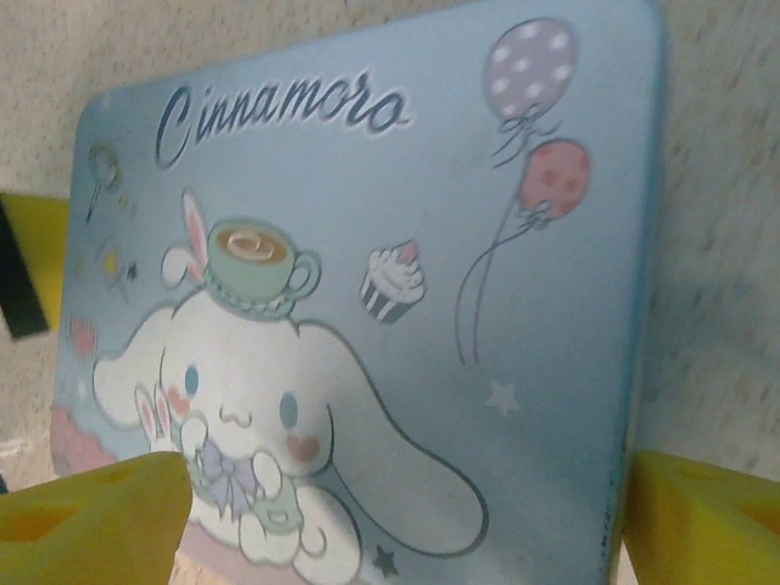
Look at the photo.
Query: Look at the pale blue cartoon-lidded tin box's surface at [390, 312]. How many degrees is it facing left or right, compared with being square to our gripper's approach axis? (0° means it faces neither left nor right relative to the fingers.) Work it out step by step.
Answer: Normal (right, down, forward): [-0.51, -0.03, -0.86]
Fingers: [0.01, -0.43, 0.90]
Result: left by 33°
